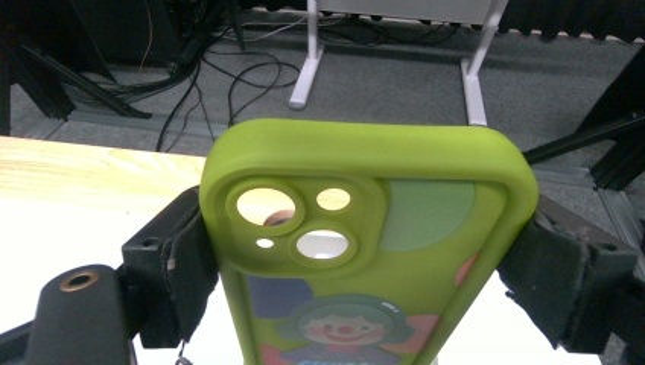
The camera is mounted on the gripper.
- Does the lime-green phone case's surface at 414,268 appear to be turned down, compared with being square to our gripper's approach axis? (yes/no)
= yes
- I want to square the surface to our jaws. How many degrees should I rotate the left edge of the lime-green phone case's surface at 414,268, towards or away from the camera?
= 0°
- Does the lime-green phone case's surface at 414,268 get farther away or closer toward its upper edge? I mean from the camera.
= closer
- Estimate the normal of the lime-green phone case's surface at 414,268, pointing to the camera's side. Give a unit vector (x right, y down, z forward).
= [0.00, 0.60, -0.80]
